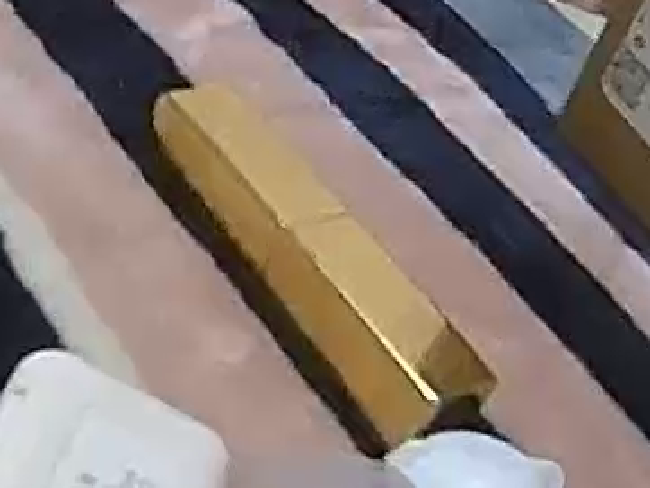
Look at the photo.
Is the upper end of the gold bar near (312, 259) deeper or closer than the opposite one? deeper
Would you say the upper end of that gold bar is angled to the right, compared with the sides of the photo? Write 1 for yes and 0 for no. 0
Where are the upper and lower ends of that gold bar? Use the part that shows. (172, 89) and (443, 436)
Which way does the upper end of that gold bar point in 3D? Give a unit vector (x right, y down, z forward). x=-0.54, y=-0.66, z=0.52
